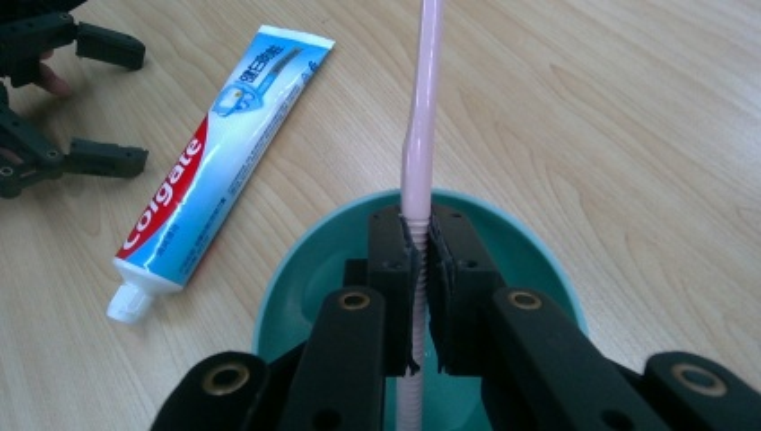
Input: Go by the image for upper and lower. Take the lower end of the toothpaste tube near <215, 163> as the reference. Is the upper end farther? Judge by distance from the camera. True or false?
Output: True.
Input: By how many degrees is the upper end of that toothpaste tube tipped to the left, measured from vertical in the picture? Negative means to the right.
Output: -30
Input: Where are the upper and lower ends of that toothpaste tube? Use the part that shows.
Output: <300, 16> and <125, 322>
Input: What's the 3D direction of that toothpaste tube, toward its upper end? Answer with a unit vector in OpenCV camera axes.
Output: (0.31, -0.87, 0.38)
